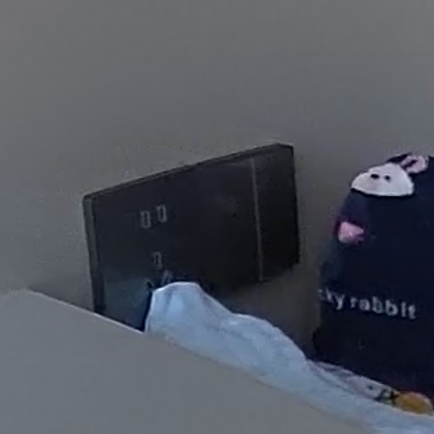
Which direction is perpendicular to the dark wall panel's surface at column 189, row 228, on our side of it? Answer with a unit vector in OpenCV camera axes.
(0.73, 0.17, -0.66)
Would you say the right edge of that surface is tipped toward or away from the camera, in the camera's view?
away
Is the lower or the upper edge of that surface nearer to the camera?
upper
